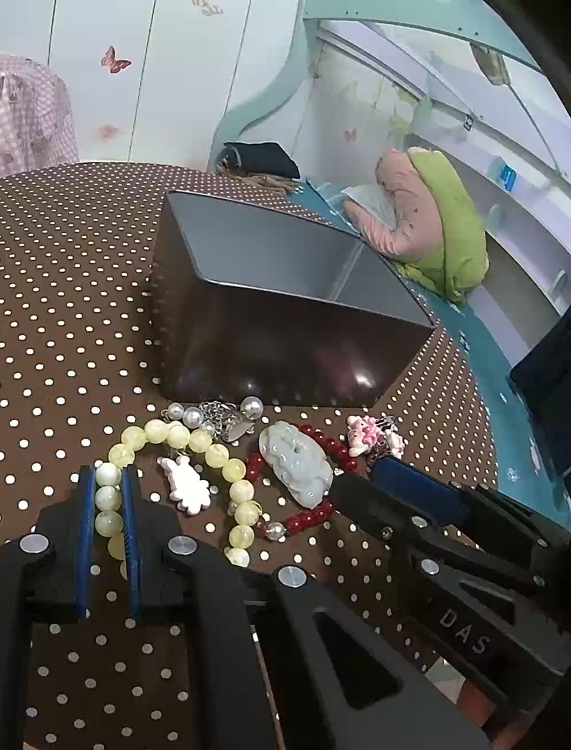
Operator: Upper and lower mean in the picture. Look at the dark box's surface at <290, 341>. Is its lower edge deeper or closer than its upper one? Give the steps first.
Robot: Normal (right, down, forward): x=0.31, y=0.75, z=-0.58
Result: deeper
